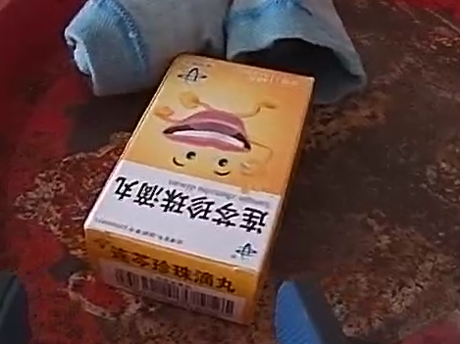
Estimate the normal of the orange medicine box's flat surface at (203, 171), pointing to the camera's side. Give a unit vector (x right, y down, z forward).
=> [0.04, -0.67, -0.74]
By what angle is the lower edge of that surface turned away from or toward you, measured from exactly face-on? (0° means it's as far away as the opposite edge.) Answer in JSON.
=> {"direction": "toward", "degrees": 42}
